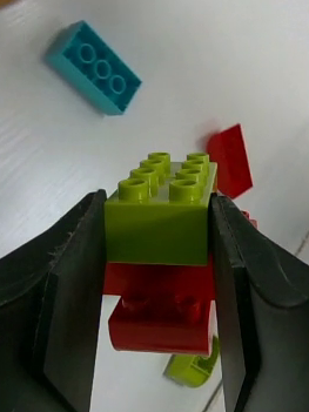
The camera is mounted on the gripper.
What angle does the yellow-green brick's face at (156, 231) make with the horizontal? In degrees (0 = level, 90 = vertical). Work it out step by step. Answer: Normal (right, down, forward): x=-0.15, y=0.28, z=-0.95
Up: x=0.66, y=0.09, z=-0.75
Result: 50°.
